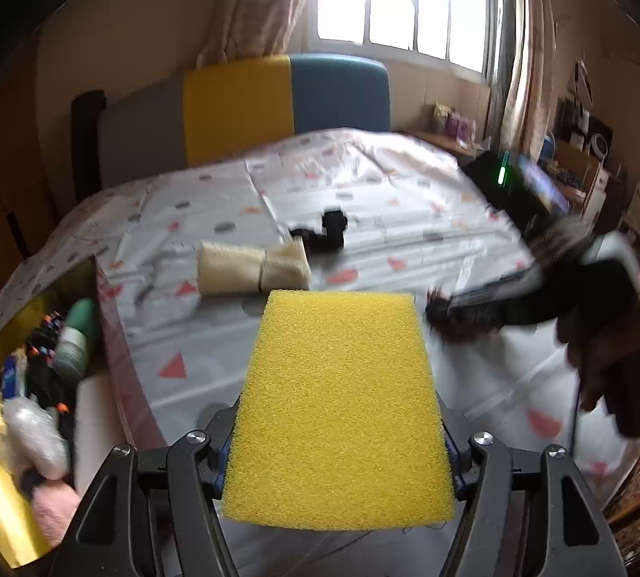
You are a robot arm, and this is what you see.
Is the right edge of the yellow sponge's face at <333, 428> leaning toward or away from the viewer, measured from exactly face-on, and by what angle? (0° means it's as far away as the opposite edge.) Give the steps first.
Normal (right, down, forward): [-0.05, -0.81, -0.59]
Result: 1° toward.
